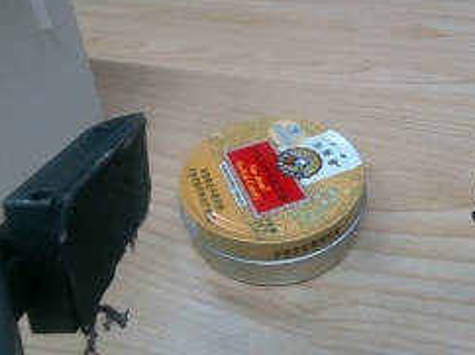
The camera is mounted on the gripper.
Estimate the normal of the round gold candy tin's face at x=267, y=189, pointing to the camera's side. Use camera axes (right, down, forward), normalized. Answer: [-0.10, -0.73, -0.68]
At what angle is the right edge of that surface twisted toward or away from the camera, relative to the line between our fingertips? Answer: toward the camera by 3 degrees
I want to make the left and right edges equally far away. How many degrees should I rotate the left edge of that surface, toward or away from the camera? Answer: turn it toward the camera by 4 degrees
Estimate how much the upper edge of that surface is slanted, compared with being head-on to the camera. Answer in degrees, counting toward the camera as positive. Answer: -45
